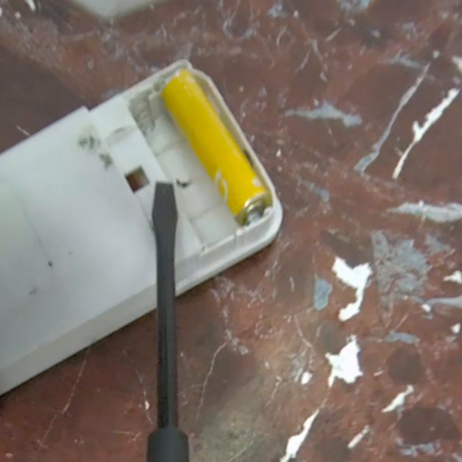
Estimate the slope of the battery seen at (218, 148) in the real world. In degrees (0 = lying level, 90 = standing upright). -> 2 deg
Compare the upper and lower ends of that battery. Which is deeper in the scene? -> Upper
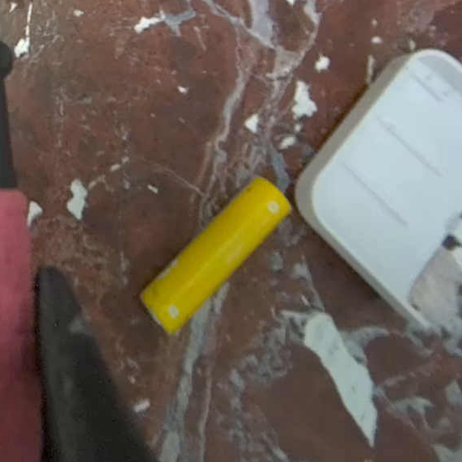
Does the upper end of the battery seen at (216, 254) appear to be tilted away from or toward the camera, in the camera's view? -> Away
